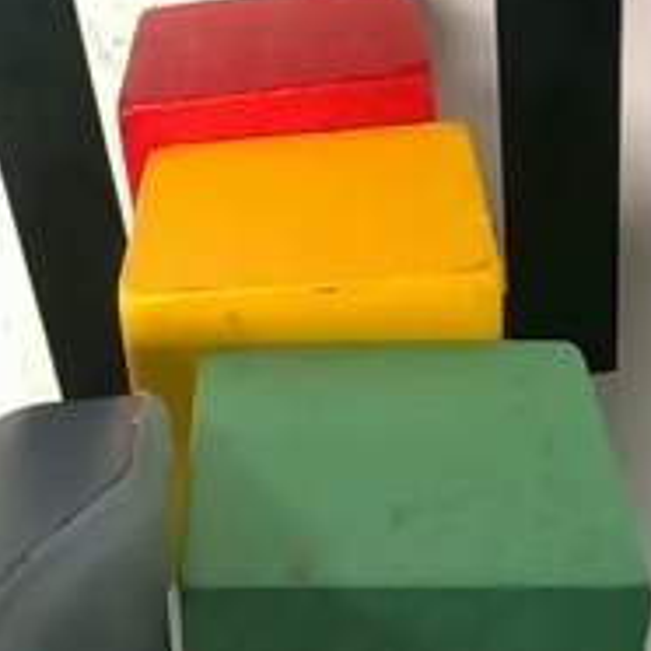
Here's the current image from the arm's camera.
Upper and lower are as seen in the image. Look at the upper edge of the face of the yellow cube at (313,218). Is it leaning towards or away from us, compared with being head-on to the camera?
away
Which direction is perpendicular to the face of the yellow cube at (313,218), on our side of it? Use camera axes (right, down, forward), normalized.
(-0.07, -0.85, -0.52)
